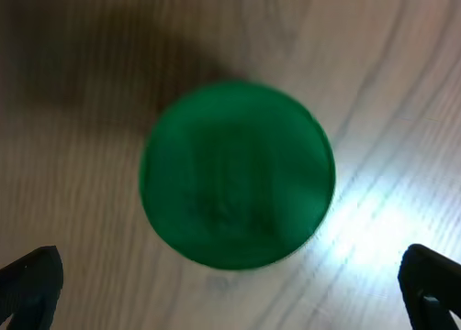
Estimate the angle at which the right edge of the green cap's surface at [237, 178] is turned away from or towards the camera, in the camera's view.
3 degrees away from the camera
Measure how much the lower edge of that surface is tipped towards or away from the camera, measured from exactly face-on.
13 degrees away from the camera
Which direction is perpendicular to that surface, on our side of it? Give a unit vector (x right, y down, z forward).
(0.03, 0.18, -0.98)
